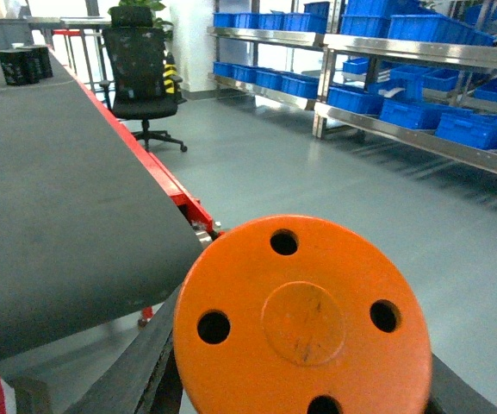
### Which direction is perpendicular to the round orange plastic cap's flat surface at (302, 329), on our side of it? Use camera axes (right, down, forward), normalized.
[0.04, -0.28, -0.96]

